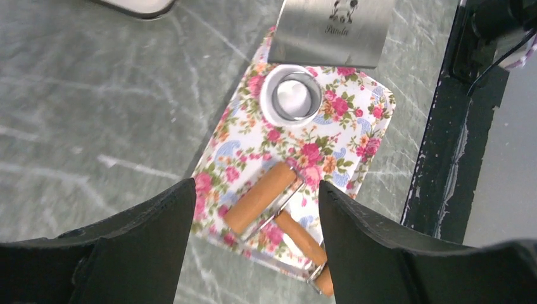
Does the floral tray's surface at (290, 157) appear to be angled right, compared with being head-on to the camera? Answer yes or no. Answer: Yes
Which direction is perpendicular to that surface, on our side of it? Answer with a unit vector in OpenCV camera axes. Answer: [0.21, -0.01, -0.98]
